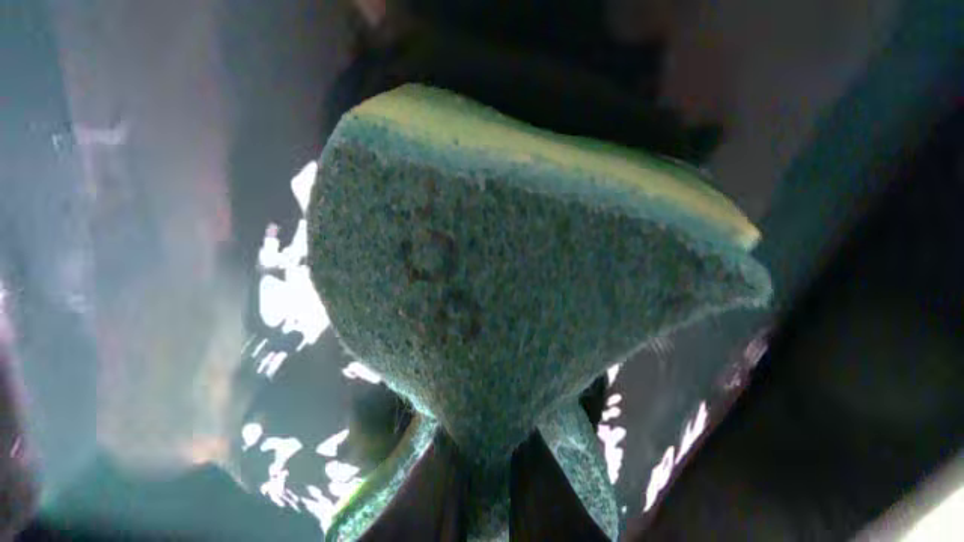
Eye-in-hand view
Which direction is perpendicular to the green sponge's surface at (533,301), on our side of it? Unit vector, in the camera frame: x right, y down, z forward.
[-0.07, 0.22, -0.97]
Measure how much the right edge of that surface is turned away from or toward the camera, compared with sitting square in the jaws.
Toward by 3°.
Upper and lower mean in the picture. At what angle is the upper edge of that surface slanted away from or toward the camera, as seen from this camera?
Toward by 16°.
